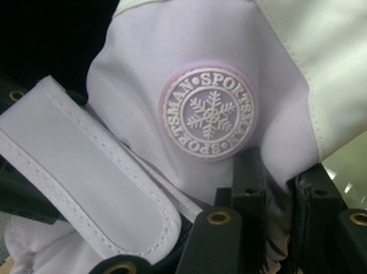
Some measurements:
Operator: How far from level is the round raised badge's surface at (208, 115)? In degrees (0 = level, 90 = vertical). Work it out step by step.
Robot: Normal (right, down, forward): (-0.05, 0.32, -0.95)
Up: (-0.41, -0.56, -0.72)
Result: 58°
